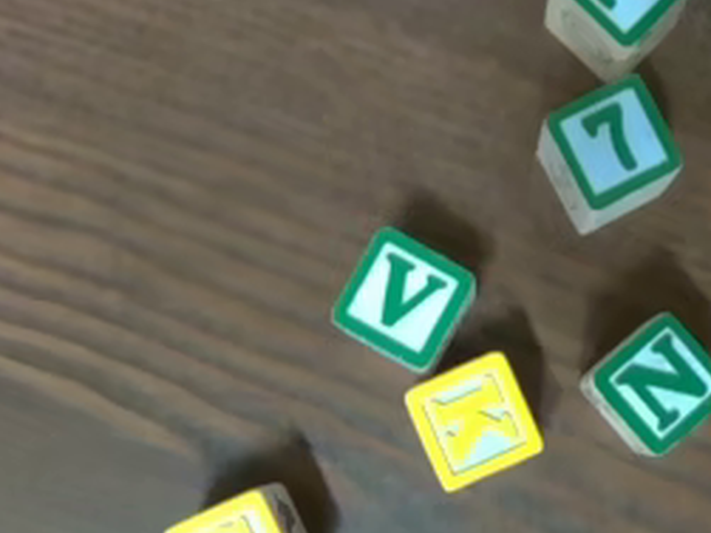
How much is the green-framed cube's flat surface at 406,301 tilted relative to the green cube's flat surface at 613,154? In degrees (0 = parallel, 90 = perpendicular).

1°

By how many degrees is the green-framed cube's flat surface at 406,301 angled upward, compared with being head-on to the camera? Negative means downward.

7

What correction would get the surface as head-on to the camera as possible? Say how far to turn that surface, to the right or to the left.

turn it 5° right

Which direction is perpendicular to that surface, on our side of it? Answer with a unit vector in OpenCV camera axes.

x=-0.15, y=-0.16, z=-0.98

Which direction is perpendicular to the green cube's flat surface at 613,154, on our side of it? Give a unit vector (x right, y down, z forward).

x=-0.14, y=-0.18, z=-0.97

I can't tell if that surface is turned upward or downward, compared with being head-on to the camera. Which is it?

up

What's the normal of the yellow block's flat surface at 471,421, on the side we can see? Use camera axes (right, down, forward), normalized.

x=-0.13, y=-0.15, z=-0.98

